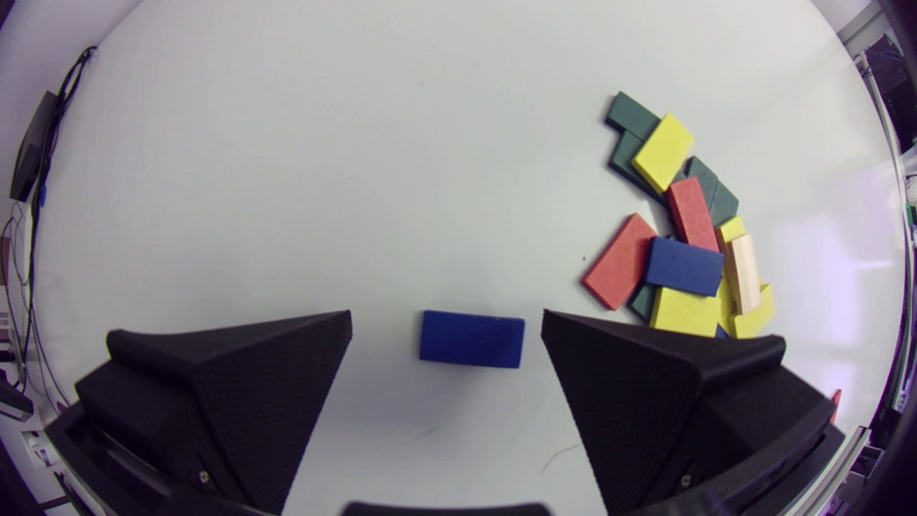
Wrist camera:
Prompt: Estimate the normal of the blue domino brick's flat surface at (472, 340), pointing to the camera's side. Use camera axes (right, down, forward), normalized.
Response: [-0.01, -0.05, -1.00]

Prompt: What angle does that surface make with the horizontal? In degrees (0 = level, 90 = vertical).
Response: 1°

